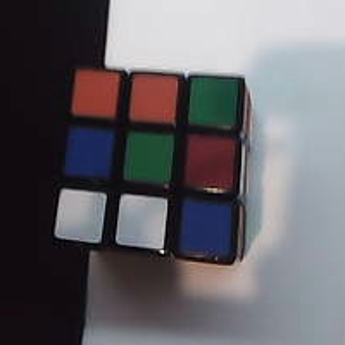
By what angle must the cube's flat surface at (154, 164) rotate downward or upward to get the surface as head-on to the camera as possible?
Turn it 7 deg downward.
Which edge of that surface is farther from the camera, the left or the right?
The left edge.
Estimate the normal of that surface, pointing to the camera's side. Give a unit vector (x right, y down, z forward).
(-0.13, -0.11, -0.99)
